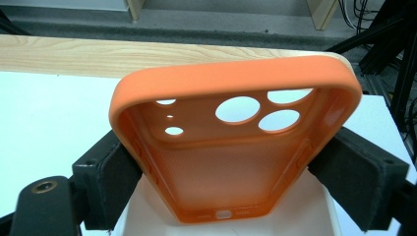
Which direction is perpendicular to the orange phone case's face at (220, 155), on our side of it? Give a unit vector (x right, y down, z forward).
(0.07, 0.74, -0.66)

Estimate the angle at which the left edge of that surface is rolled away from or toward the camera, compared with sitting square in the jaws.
Toward the camera by 4 degrees

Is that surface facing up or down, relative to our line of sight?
Down

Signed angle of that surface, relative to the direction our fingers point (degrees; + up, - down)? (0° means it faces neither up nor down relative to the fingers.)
-30

